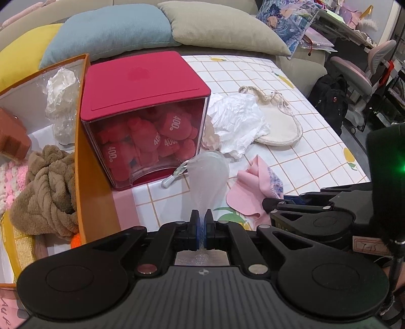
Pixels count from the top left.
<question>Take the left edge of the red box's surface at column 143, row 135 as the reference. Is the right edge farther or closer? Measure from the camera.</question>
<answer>Farther.</answer>
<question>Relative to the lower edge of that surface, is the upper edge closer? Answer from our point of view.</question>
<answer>Yes.</answer>
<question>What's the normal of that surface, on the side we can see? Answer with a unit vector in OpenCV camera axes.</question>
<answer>[0.41, 0.74, -0.53]</answer>
